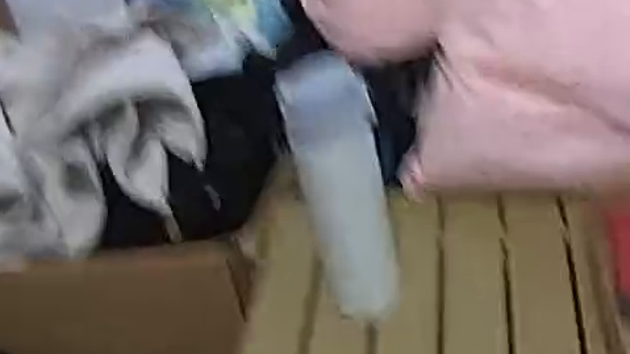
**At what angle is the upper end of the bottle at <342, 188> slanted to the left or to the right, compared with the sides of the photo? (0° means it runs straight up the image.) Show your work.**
Ends: upper <314, 55>; lower <371, 321>
Result: 12° to the left

